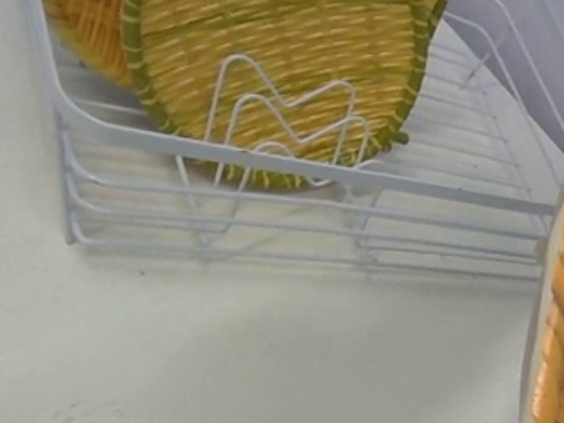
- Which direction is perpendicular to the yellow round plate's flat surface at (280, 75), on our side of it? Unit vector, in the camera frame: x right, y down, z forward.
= [0.33, 0.20, -0.92]
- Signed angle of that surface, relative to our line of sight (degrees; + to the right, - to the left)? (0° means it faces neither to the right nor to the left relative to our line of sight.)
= 20
